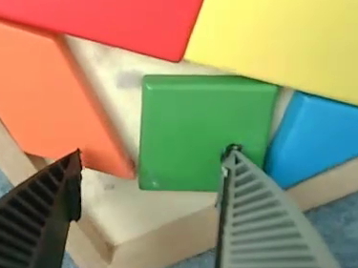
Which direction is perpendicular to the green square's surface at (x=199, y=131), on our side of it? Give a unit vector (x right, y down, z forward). (0.11, 0.49, -0.87)
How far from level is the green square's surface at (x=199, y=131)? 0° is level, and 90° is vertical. 1 deg
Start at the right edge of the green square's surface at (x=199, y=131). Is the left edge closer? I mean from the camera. Yes
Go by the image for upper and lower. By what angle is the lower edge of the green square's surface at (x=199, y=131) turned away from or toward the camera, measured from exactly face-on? Away from the camera by 29 deg
